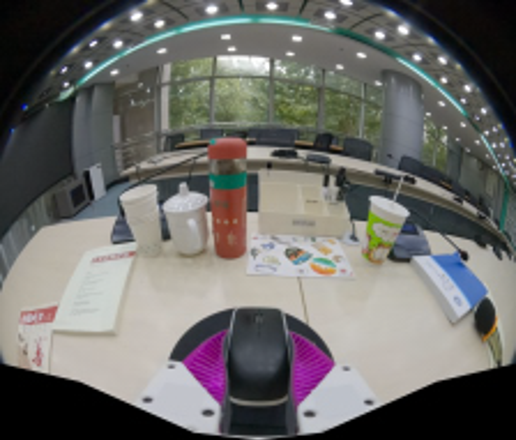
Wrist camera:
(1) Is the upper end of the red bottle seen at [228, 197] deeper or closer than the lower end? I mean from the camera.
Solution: Closer
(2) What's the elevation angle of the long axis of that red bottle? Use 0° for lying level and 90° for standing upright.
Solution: 87 degrees
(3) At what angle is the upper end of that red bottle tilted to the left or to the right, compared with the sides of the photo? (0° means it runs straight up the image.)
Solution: 2 degrees to the left
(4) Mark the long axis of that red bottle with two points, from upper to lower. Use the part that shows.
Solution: [227, 138] and [231, 257]
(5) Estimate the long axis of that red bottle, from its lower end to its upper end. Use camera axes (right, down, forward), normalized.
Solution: [0.02, -0.91, -0.41]
